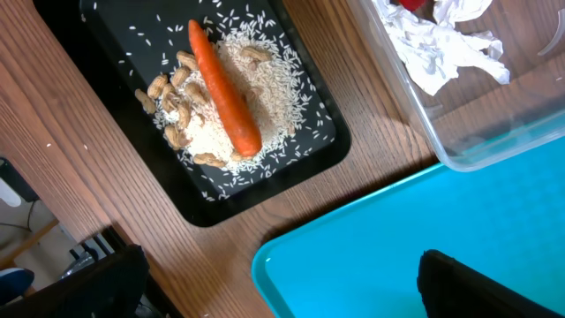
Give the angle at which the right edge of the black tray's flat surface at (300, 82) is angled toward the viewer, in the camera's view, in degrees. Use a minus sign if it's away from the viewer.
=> 2
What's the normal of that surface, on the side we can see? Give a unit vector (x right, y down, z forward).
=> (-0.09, 0.28, -0.96)
